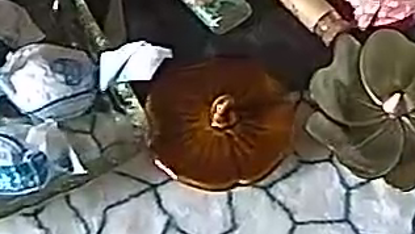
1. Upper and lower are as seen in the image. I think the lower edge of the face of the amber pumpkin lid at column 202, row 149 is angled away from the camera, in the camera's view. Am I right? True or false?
false
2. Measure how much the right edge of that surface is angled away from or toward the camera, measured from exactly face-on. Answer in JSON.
{"direction": "toward", "degrees": 1}
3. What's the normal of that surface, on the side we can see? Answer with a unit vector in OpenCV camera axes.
(-0.01, -0.49, -0.87)
